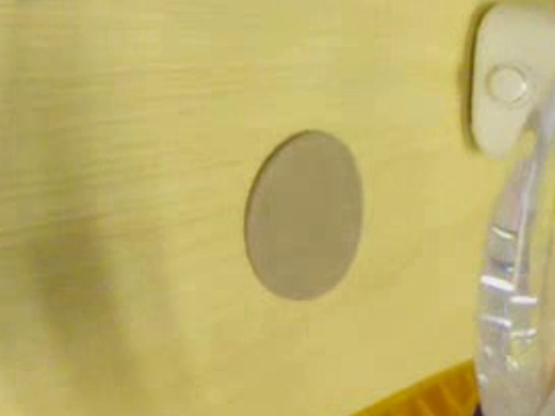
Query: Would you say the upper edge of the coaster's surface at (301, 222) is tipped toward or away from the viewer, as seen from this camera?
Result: toward
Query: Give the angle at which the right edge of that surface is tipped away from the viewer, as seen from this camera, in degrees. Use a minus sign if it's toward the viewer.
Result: 51
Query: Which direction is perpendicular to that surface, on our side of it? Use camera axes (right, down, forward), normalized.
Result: [0.73, 0.17, -0.66]
